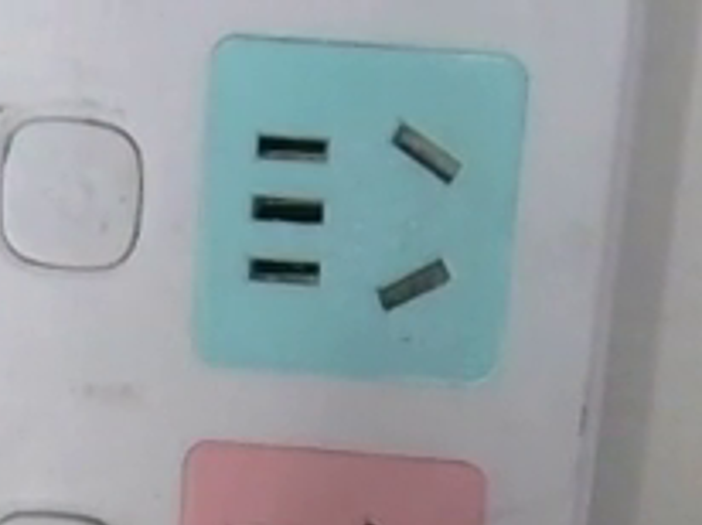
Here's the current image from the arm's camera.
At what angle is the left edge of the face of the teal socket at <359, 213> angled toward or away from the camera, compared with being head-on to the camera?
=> Toward by 2°
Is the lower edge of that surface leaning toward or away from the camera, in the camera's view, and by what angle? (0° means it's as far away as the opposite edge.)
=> Toward by 10°
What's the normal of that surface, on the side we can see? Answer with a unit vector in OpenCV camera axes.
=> (0.02, -0.15, -0.99)
